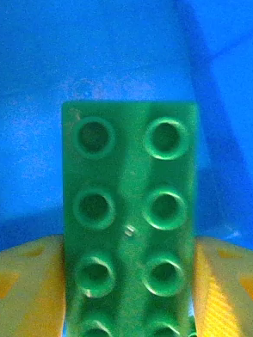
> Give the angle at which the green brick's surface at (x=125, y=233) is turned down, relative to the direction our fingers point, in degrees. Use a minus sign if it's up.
-23
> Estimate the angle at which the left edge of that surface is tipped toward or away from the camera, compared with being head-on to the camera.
1 degree toward
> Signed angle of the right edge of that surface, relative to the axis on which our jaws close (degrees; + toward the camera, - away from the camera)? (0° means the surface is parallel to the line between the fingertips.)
-2
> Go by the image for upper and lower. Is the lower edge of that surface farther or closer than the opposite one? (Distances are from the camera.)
Farther
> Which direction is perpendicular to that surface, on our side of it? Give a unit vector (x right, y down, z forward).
[0.02, 0.19, -0.98]
